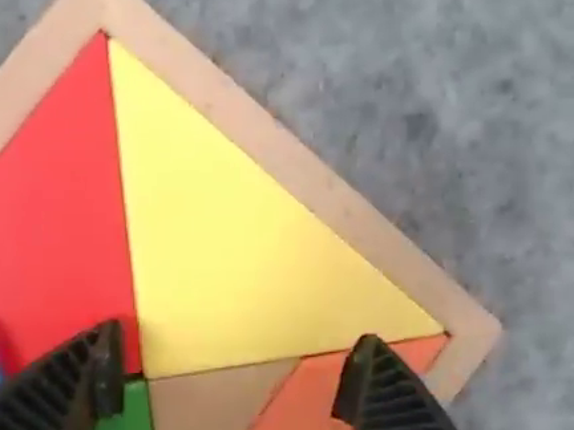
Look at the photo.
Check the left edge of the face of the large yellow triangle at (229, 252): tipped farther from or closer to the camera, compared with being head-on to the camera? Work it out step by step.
Normal (right, down, forward): (0.32, 0.03, -0.95)
Result: Closer.
